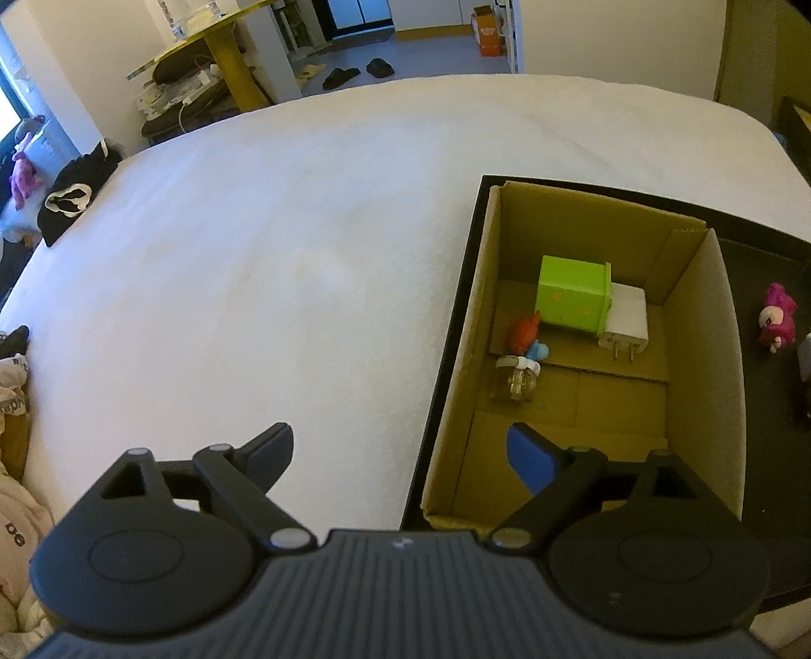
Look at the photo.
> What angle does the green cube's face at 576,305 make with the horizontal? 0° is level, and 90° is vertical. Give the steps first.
Normal (right, down, forward): x=-0.40, y=0.48, z=-0.78
Up: x=-0.19, y=-0.52, z=-0.83
Result: 62°
